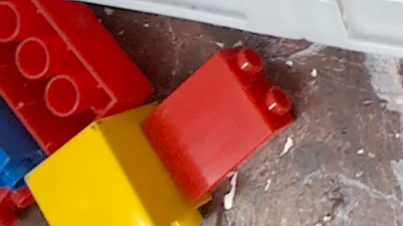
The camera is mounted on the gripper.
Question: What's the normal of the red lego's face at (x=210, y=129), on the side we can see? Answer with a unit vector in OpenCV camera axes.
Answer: (-0.52, 0.20, -0.83)

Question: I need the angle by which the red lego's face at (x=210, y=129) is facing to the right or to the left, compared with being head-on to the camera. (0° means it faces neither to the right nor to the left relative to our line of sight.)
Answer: 32 degrees left

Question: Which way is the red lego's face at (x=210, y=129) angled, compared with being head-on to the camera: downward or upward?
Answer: Down

